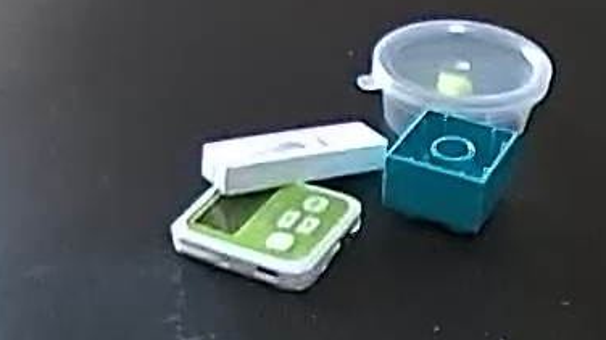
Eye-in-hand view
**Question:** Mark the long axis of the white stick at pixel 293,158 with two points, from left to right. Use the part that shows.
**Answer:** 200,172 and 386,146

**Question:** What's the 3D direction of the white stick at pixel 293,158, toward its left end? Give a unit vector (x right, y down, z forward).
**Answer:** (-0.89, 0.11, -0.44)

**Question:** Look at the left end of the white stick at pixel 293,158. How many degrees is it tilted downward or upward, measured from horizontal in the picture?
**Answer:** 8 degrees down

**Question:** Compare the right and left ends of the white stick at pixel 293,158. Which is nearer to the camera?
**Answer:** left

